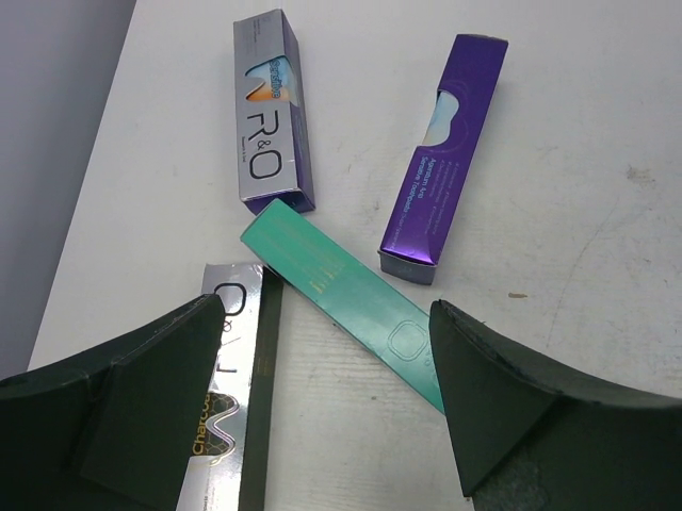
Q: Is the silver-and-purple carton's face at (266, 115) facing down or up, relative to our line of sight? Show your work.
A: Normal (right, down, forward): [-0.19, -0.32, -0.93]
Result: Up
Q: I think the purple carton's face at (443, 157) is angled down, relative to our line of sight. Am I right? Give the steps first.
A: Normal (right, down, forward): [-0.14, -0.32, -0.94]
Result: No
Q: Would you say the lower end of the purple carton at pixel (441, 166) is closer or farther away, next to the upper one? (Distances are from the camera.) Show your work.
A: Ends: lower (402, 278); upper (486, 36)
Axis, upper to lower (right, down, forward): [-0.36, 0.90, -0.25]
Result: Closer
